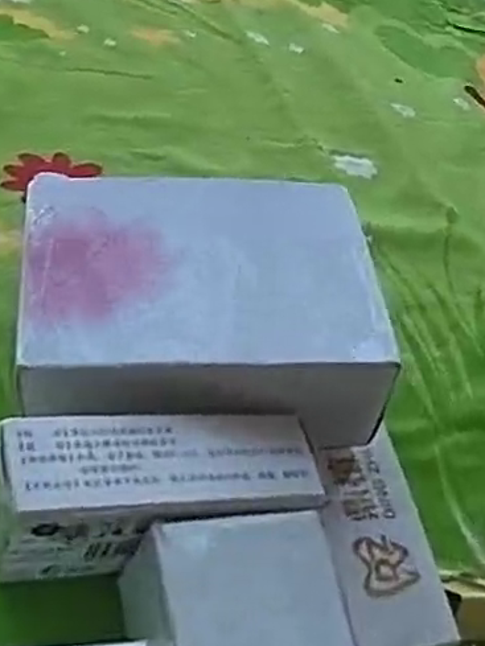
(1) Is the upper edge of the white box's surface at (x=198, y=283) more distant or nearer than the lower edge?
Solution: more distant
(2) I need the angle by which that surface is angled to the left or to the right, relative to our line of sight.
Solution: 6° right
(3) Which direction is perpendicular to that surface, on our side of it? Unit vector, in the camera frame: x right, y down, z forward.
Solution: (0.12, -0.63, -0.77)
